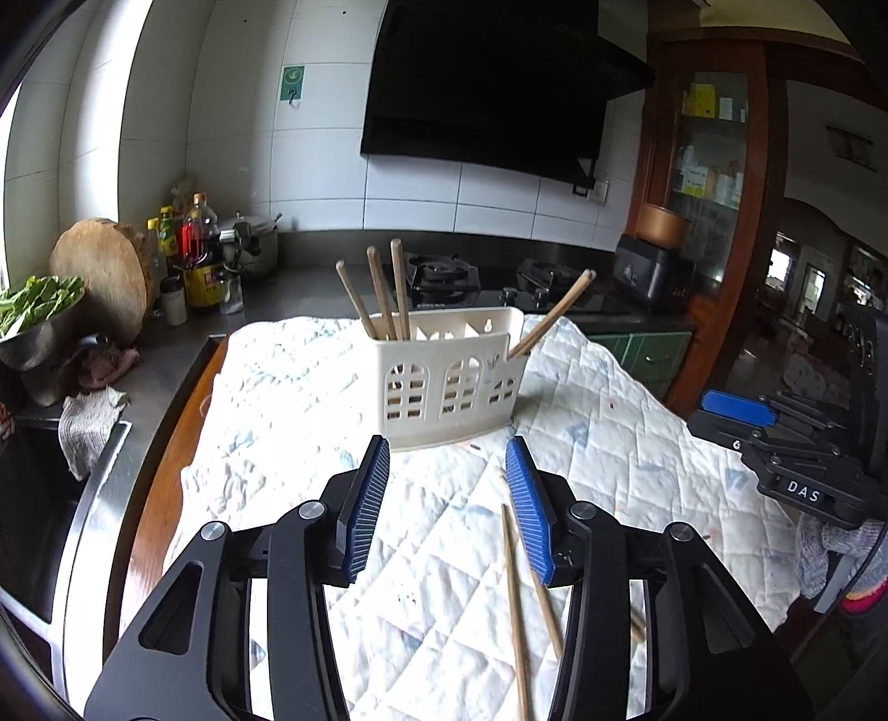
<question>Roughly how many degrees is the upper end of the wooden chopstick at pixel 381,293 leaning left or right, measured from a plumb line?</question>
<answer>Left by 13°.</answer>
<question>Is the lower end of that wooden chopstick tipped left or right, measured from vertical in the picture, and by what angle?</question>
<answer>Right by 14°.</answer>
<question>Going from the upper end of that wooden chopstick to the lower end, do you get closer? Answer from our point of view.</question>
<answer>No.</answer>
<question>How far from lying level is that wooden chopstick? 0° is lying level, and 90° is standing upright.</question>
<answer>64°.</answer>
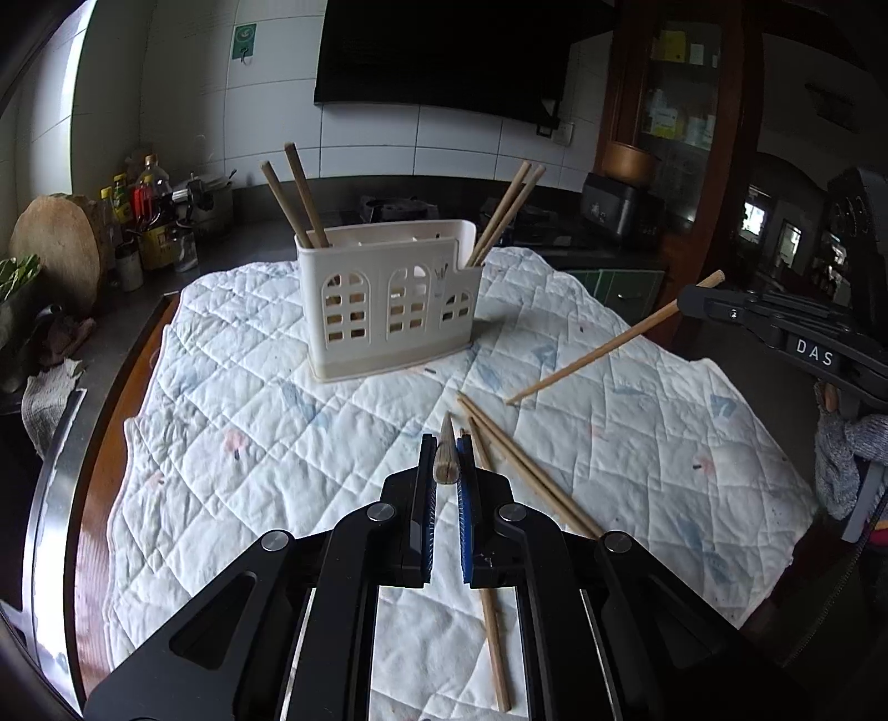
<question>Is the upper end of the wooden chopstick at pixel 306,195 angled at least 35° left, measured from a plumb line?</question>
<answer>No.</answer>
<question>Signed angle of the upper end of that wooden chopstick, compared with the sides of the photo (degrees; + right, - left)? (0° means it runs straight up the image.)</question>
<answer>-20</answer>
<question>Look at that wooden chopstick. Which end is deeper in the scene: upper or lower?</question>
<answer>The lower end.</answer>
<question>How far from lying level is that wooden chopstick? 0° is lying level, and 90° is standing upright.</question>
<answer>63°.</answer>
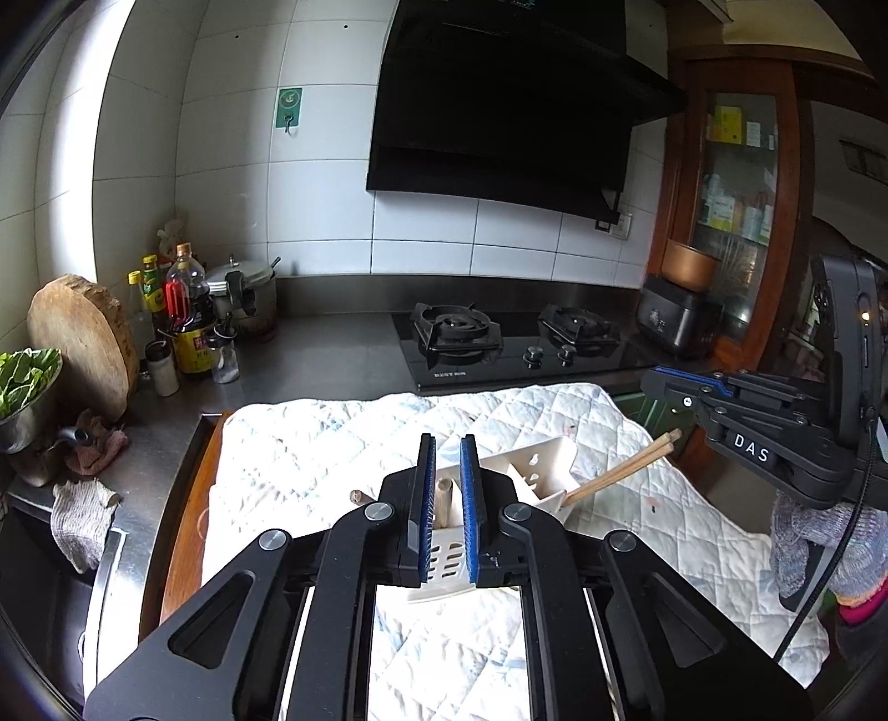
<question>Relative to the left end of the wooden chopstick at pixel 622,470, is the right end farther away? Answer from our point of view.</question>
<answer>No.</answer>
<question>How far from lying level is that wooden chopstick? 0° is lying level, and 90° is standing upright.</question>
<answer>62°.</answer>
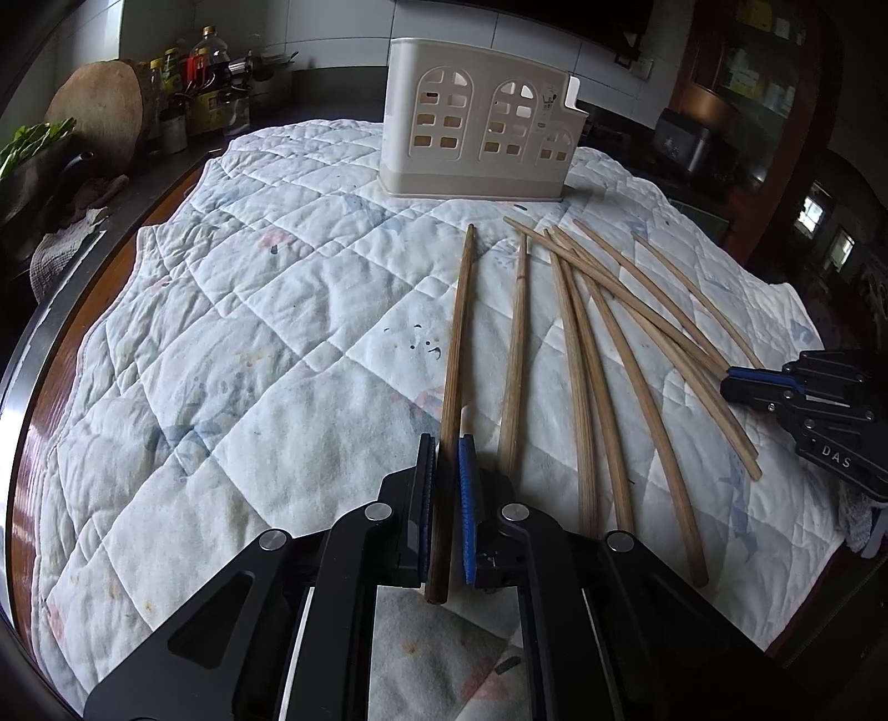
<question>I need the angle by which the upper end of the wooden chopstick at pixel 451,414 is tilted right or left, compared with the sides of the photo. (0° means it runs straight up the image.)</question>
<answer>Right by 5°.</answer>
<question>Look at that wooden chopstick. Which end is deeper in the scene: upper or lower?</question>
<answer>The upper end.</answer>
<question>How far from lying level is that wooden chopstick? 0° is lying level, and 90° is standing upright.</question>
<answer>0°.</answer>
